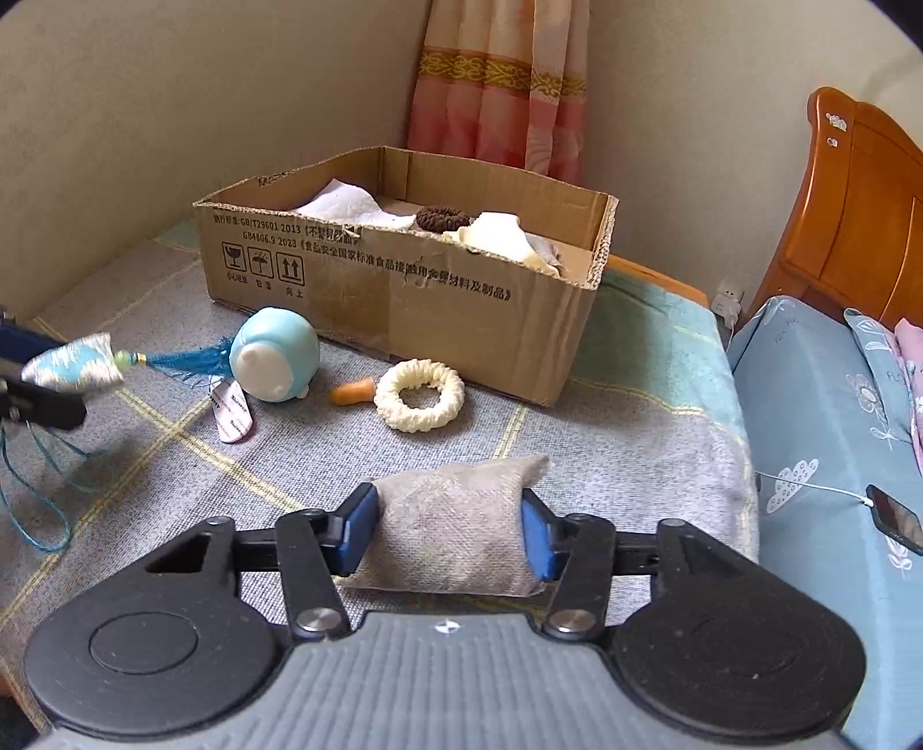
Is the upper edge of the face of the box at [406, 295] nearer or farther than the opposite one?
nearer
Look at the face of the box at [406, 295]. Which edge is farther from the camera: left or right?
the left edge
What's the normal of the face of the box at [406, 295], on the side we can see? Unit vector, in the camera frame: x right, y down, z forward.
(-0.34, 0.57, -0.75)
